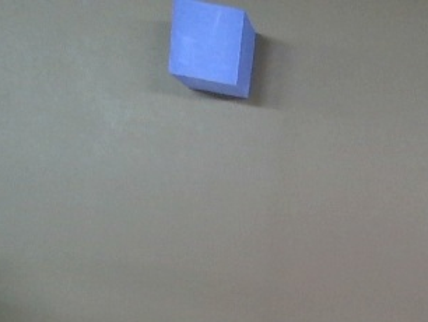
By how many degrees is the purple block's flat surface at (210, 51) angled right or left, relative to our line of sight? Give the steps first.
Normal (right, down, forward): x=-0.22, y=0.05, z=-0.97
Result: left by 13 degrees
